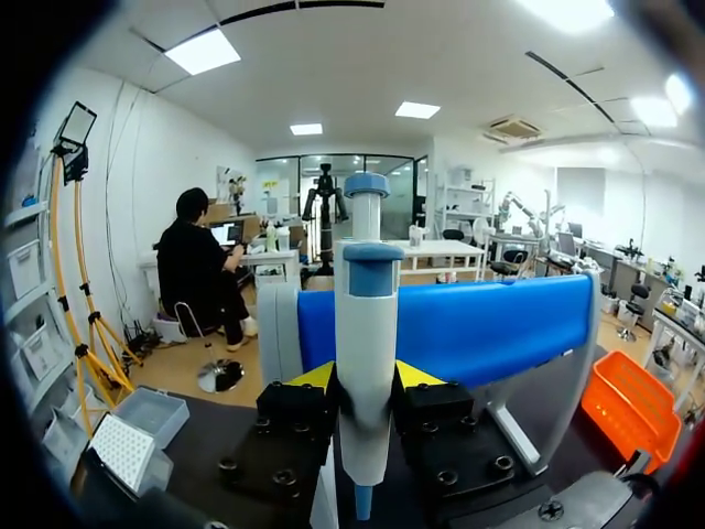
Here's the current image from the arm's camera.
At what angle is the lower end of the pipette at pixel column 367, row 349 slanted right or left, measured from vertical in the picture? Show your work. Ends: lower column 367, row 519; upper column 365, row 173
Result: 0 degrees
